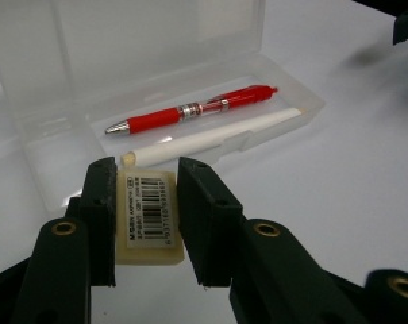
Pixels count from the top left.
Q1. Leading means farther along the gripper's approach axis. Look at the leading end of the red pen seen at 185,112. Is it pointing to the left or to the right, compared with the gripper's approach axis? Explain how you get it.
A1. Ends: right 277,88; left 106,132
Axis, left to right (right, down, forward): [0.81, -0.27, 0.51]
Fingers: [-0.25, -0.32, 0.91]
Result: To the right

